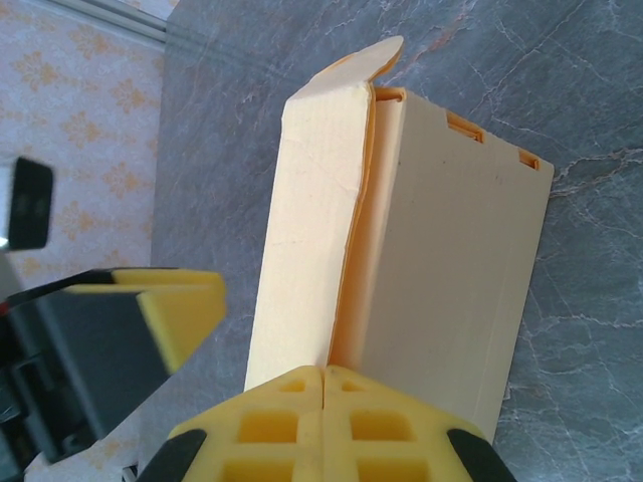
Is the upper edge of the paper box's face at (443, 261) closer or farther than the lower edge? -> Closer.
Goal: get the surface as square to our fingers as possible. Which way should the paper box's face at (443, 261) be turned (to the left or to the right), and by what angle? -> Turn it 40 degrees left.
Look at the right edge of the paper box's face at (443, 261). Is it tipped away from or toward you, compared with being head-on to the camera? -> Away.
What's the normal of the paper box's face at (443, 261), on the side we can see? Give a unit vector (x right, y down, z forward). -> x=0.62, y=0.19, z=-0.76
